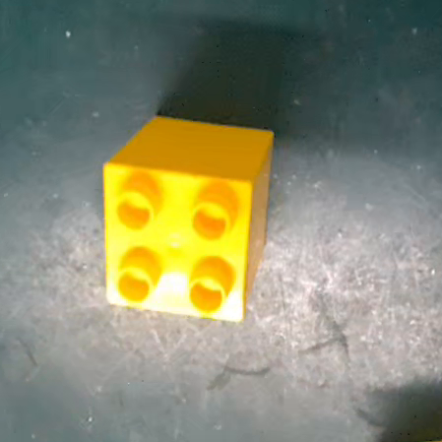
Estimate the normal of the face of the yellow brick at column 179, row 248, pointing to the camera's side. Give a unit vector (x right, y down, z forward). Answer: (-0.17, 0.31, -0.94)
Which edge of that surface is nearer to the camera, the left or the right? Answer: The right edge.
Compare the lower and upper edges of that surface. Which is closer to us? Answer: The upper edge.
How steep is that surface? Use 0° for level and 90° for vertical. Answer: 3 degrees.
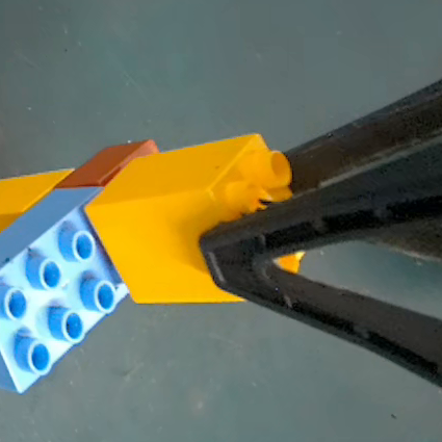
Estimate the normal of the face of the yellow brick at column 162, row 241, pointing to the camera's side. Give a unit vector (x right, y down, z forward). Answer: (-0.22, 0.51, -0.83)
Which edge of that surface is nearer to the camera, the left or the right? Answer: The right edge.
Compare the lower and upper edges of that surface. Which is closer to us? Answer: The upper edge.
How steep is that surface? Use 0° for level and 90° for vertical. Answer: 79 degrees.
